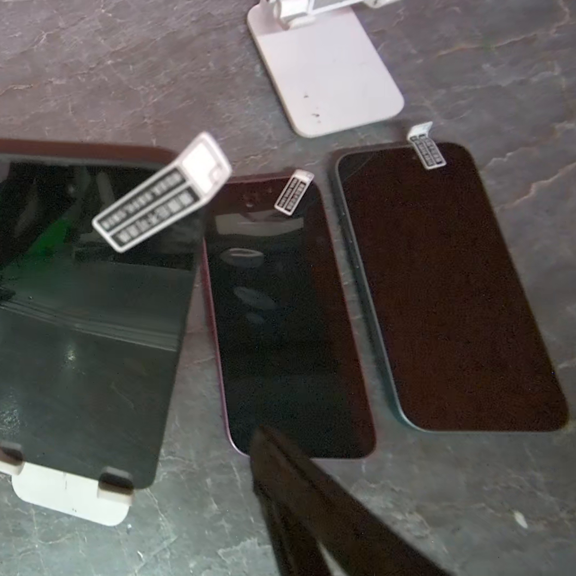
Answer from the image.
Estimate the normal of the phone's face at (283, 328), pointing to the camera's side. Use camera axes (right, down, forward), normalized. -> (0.33, -0.21, -0.92)
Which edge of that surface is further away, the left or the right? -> The right edge.
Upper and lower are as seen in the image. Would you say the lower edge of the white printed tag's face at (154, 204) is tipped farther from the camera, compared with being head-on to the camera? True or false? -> True.
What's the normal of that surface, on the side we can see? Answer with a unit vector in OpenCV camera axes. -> (0.15, 0.69, -0.71)
